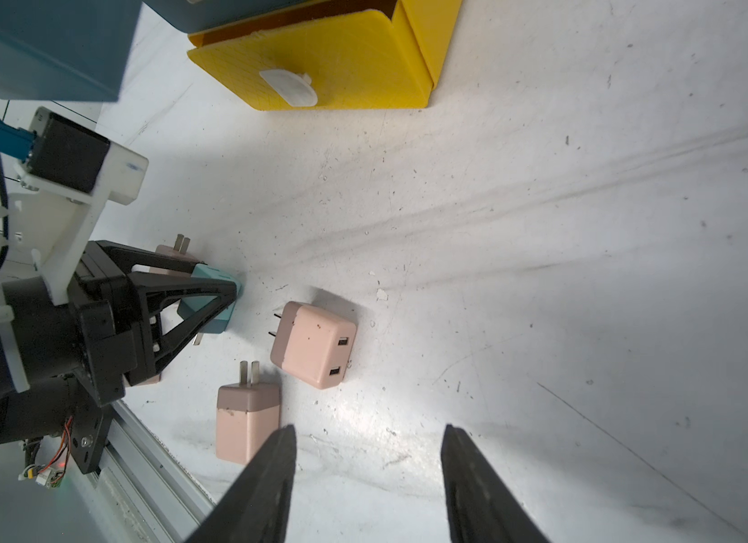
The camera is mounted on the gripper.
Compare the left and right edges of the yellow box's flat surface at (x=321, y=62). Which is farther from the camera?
the left edge
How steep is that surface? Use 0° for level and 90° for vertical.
90°
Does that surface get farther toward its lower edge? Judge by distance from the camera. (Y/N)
Y
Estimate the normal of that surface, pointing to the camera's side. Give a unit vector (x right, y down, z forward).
[-0.28, 0.96, -0.05]
